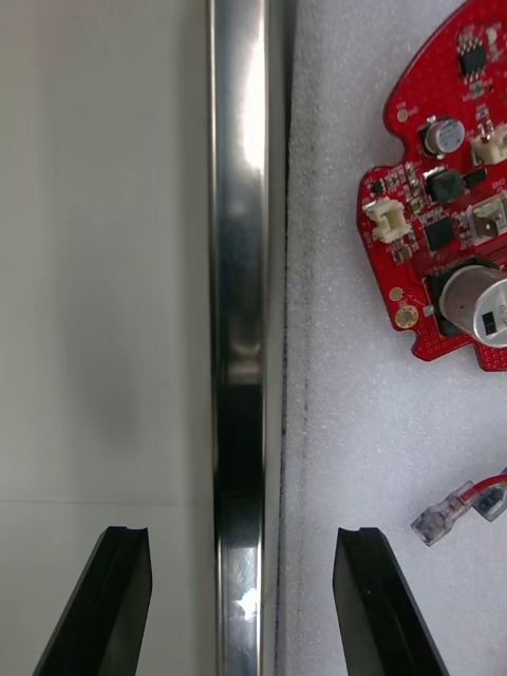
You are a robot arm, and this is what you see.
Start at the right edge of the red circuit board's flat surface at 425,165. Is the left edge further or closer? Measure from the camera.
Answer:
closer
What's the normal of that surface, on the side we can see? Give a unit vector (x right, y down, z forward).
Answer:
x=0.09, y=0.37, z=-0.93
